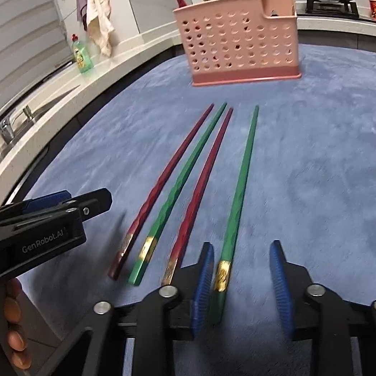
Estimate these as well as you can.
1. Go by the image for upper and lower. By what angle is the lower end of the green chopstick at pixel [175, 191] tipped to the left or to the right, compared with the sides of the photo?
27 degrees to the left
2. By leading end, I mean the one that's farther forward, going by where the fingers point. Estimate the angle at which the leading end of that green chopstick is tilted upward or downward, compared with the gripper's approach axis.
37 degrees upward
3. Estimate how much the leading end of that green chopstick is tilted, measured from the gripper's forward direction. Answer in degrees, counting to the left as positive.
-16
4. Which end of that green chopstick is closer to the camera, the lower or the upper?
the lower end
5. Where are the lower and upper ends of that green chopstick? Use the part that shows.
[133, 284] and [226, 102]
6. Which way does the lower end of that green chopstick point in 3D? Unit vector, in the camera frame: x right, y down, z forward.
x=-0.37, y=0.75, z=-0.55
